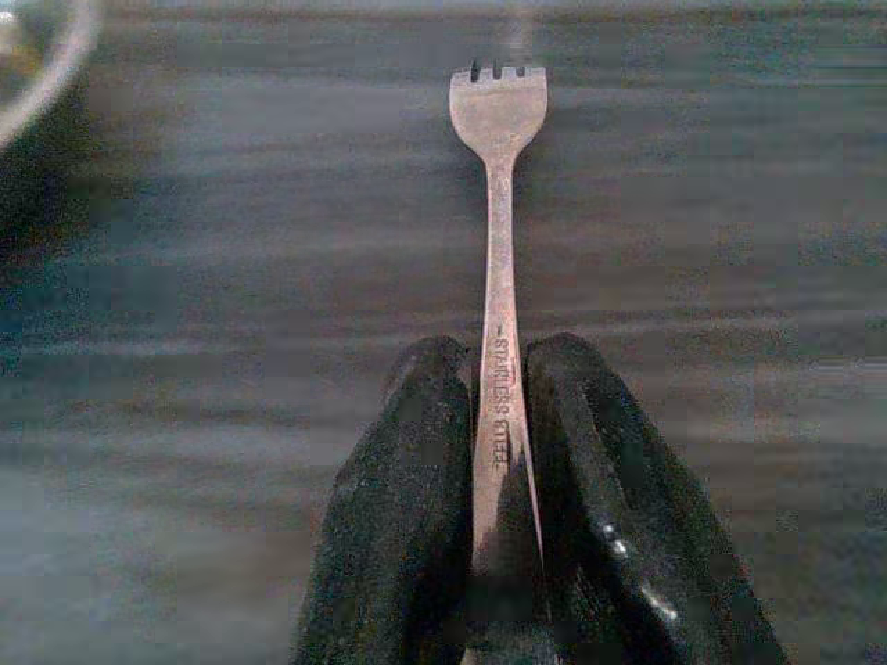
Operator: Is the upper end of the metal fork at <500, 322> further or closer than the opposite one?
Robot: further
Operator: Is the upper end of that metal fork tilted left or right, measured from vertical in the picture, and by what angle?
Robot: left by 1°
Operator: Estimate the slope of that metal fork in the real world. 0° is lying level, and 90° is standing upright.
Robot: 1°
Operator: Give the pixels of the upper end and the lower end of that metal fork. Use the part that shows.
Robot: <496, 65> and <504, 577>
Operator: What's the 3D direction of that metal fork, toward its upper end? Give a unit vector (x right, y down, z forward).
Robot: x=0.04, y=-0.85, z=0.53
